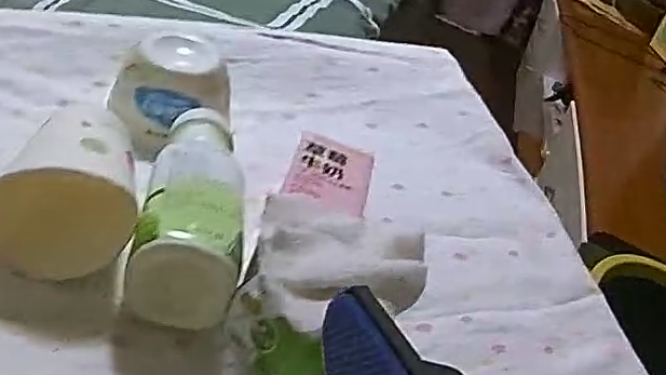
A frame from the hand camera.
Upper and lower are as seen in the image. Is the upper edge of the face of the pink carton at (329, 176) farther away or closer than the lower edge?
farther away
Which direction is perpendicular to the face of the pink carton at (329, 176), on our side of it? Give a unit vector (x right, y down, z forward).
[0.35, -0.77, -0.53]
